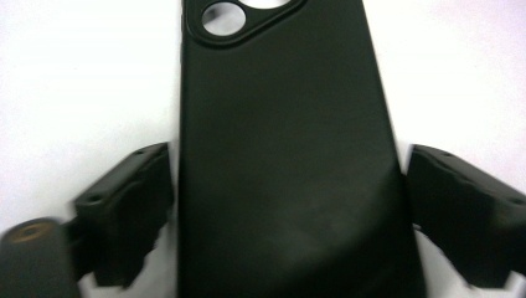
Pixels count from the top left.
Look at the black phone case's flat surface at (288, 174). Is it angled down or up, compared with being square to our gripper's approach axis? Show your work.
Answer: Normal (right, down, forward): [0.04, -0.27, -0.96]
Fingers: [0.00, -0.32, 0.95]
Result: Up.
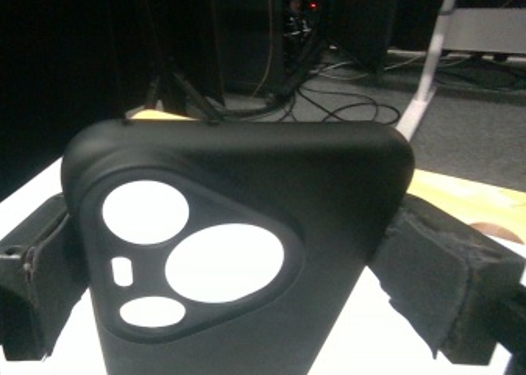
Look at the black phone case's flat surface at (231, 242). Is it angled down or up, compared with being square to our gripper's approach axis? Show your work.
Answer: Normal (right, down, forward): [0.26, 0.49, -0.83]
Fingers: [-0.19, -0.30, 0.93]
Result: Down.
